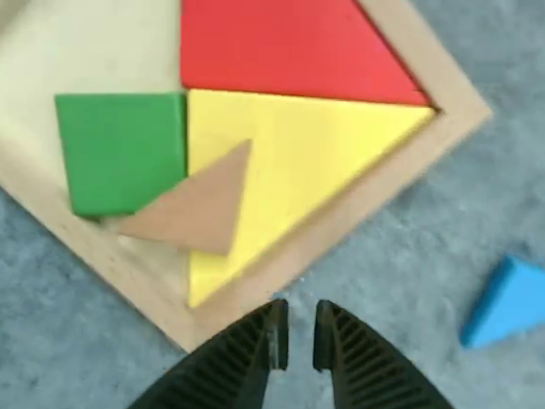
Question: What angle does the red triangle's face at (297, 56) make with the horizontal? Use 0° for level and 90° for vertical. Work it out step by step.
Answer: Normal (right, down, forward): (-0.10, 0.20, -0.97)
Up: (-0.11, 0.20, -0.97)
Result: 1°.

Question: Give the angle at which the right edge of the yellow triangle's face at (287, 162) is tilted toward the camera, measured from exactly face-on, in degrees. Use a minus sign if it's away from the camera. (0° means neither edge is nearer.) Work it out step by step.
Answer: Normal (right, down, forward): (-0.09, 0.23, -0.97)
Result: 3

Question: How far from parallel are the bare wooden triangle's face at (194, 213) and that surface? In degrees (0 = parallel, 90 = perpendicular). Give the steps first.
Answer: Normal (right, down, forward): (0.00, 0.17, -0.99)
Other normal: (-0.09, 0.23, -0.97)
Result: 6°.

